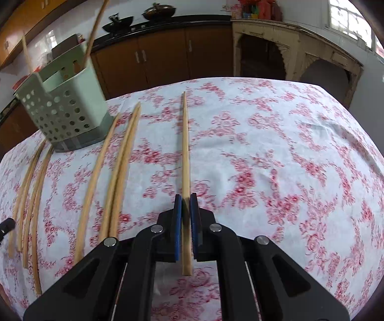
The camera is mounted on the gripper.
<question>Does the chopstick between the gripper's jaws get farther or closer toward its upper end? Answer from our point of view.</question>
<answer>farther</answer>
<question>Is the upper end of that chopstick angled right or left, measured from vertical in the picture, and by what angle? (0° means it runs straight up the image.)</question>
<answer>1° left</answer>
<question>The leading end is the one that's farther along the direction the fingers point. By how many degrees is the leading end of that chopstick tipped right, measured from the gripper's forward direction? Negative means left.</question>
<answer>-1</answer>
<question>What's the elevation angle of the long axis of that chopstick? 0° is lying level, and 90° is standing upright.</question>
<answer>1°</answer>
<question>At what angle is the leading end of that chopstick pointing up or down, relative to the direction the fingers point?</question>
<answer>36° up</answer>
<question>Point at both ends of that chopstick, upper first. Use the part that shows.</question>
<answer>(185, 91) and (187, 275)</answer>
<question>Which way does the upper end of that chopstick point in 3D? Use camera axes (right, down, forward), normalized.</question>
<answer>(-0.03, -0.77, 0.63)</answer>
